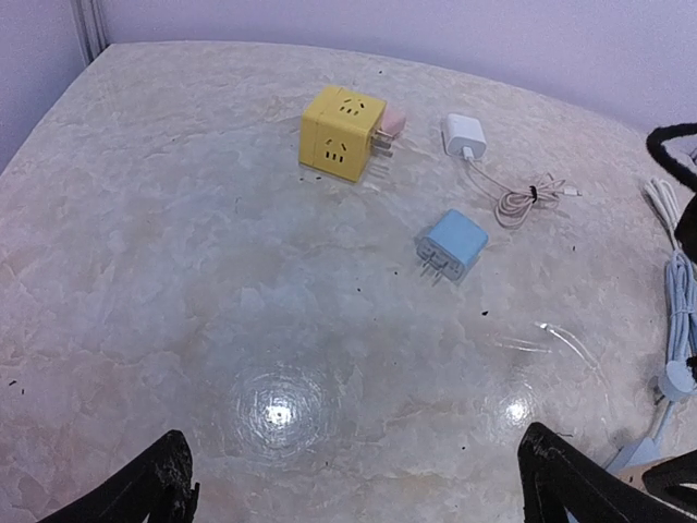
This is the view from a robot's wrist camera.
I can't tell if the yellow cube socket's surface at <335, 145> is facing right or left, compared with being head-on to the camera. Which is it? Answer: left
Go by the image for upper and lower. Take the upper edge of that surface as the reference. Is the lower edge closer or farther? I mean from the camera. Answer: farther
